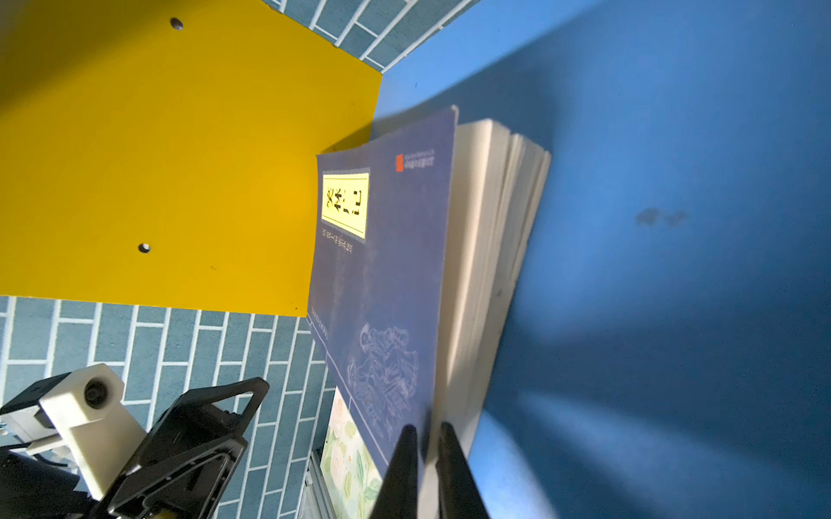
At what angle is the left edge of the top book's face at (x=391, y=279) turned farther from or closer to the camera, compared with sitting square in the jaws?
60 degrees farther

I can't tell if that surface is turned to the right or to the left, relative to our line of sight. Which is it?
left

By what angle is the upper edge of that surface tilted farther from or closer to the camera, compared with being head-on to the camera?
2 degrees farther

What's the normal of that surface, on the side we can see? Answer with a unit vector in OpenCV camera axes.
[-0.87, -0.04, -0.49]

